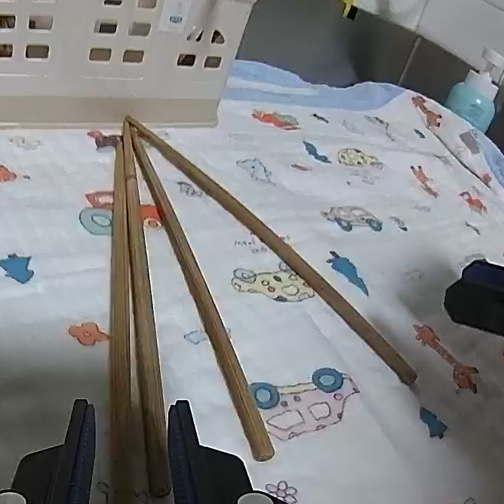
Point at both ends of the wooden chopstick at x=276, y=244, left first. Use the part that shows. x=126, y=119 and x=414, y=381
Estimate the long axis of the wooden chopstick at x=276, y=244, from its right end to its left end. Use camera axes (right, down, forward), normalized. (-0.69, -0.64, 0.35)
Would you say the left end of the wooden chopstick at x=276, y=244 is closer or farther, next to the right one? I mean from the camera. Farther.
